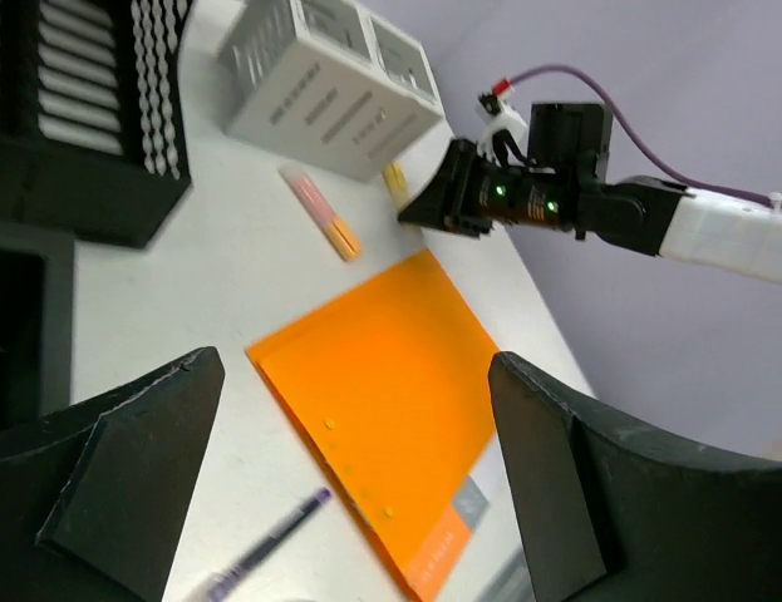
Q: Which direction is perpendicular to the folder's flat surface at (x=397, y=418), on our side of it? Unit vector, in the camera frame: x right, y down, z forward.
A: x=0.65, y=-0.46, z=-0.60
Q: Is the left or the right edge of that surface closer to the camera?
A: left
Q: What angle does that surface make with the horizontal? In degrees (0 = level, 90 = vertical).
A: 3°
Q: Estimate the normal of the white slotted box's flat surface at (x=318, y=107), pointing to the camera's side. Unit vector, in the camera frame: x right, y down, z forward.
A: x=0.24, y=0.89, z=-0.39
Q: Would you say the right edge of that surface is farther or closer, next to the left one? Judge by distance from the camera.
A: farther
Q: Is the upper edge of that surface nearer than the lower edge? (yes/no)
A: yes
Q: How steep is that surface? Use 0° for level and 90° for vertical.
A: 88°
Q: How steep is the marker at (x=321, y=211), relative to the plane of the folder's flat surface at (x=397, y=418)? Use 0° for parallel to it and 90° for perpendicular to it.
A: 1°
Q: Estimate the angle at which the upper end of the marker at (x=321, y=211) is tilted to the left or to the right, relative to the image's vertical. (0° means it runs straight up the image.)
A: left by 37°
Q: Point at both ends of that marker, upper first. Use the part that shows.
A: (x=285, y=163) and (x=356, y=257)
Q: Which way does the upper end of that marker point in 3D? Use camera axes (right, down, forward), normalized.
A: x=-0.61, y=-0.80, z=-0.01
